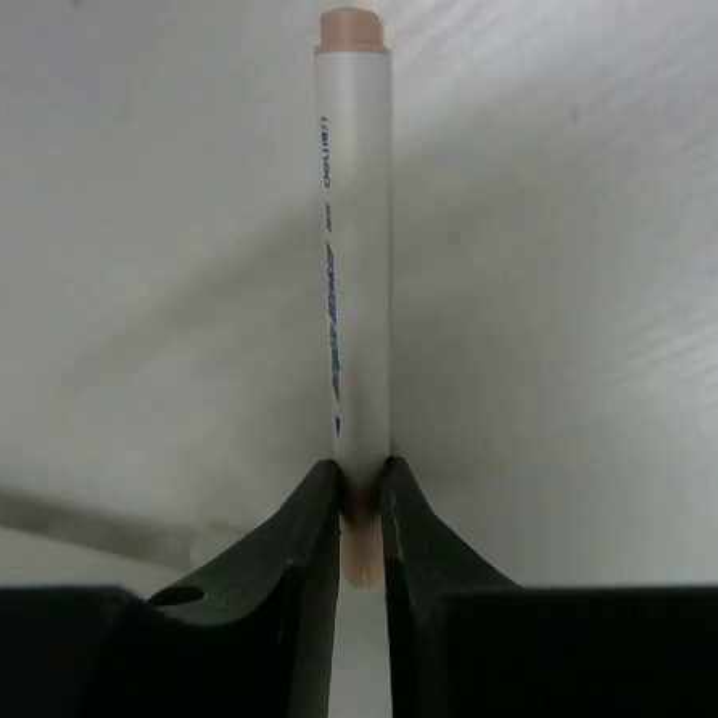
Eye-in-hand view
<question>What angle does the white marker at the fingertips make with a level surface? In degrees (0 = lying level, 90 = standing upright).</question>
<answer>2 degrees</answer>
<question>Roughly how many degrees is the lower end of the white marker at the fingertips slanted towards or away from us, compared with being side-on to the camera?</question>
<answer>19 degrees away</answer>
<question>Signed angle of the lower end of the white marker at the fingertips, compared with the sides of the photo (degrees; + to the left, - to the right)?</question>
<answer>-1</answer>
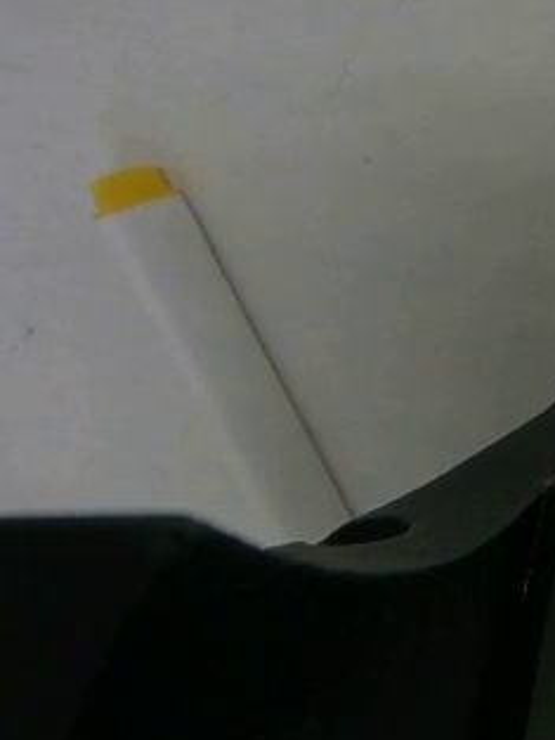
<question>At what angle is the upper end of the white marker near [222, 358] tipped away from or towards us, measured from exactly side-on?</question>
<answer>3 degrees towards</answer>
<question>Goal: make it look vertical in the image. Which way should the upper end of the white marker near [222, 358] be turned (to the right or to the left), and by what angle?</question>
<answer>Turn it 29 degrees right</answer>
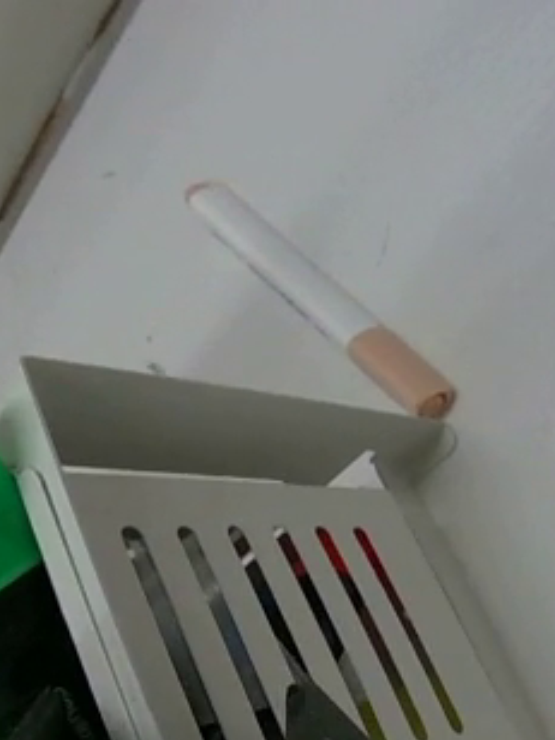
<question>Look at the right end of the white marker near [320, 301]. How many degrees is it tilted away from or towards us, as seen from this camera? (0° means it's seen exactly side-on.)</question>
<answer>43 degrees towards</answer>
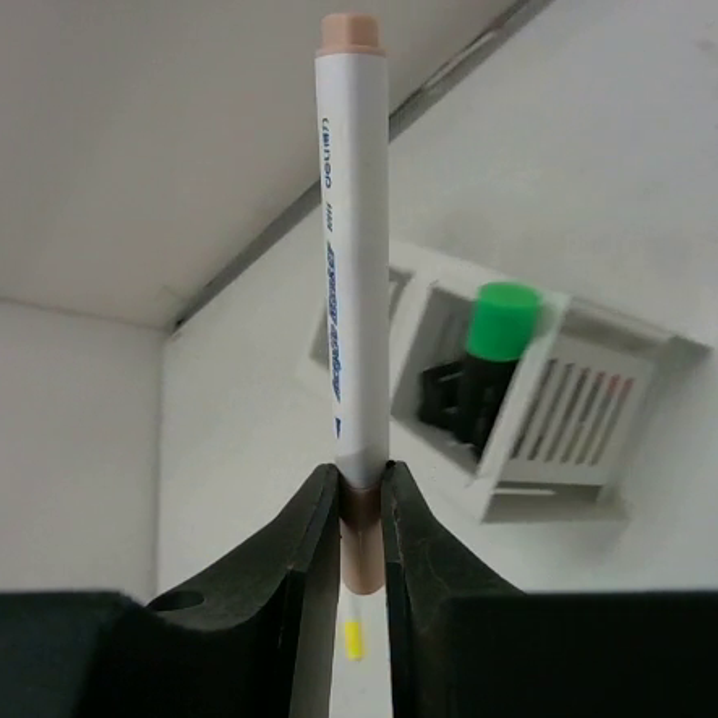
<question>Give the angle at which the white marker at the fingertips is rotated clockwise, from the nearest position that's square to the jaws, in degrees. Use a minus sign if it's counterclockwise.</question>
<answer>-1</answer>
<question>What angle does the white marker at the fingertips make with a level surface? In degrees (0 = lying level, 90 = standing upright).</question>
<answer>18 degrees</answer>
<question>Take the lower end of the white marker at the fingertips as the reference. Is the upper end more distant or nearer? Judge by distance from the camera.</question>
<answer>Nearer</answer>
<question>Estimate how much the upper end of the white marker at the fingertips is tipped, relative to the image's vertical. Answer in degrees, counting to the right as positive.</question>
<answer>-2</answer>
